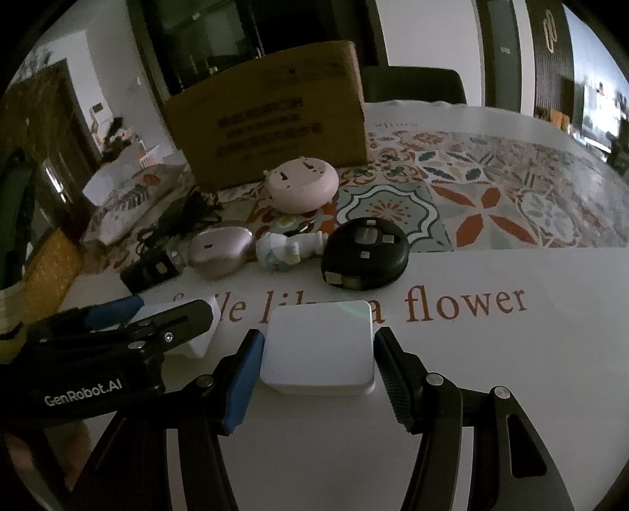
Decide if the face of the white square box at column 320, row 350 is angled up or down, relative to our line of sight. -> up
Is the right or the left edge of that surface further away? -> the left edge
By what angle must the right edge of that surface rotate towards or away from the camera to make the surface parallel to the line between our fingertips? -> turn it 11° away from the camera
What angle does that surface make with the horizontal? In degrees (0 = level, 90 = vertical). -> 2°
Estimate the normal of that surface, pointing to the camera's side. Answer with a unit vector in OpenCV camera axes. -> x=-0.20, y=-0.67, z=-0.71
